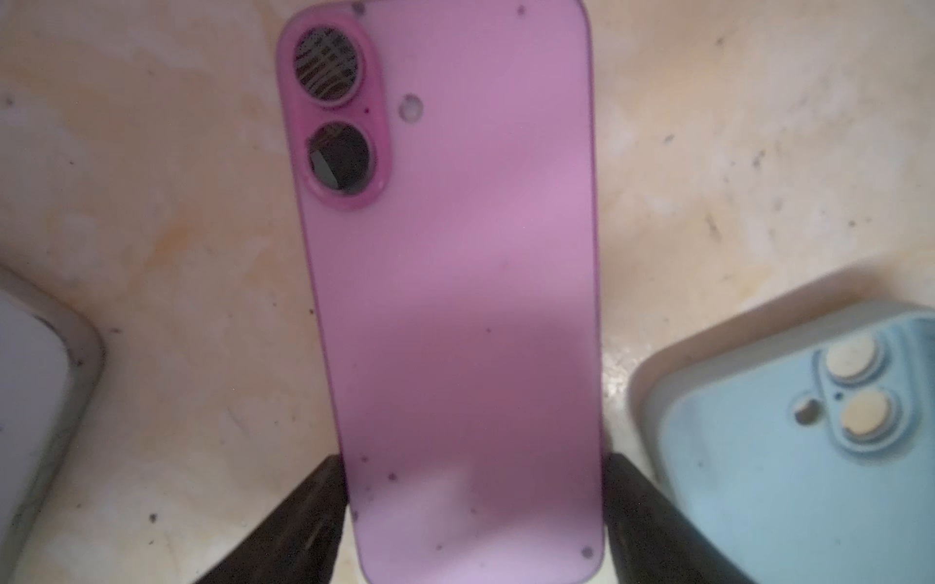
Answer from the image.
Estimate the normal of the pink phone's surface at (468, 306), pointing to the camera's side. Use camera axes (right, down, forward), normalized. x=-0.03, y=0.17, z=-0.98
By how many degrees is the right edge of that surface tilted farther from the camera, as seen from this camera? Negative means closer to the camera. -1
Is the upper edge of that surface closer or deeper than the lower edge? closer
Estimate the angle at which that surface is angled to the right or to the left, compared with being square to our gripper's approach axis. to the left by 1 degree
